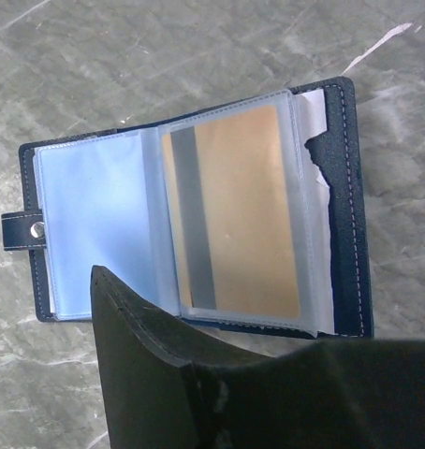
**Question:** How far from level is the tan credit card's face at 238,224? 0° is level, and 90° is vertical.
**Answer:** 26 deg.

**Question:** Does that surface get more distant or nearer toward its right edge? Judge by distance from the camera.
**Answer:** Nearer.

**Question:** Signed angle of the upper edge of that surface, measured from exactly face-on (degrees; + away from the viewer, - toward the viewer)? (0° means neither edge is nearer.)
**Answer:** -7

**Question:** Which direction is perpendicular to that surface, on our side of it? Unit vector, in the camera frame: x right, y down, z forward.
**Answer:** x=-0.43, y=0.11, z=-0.90

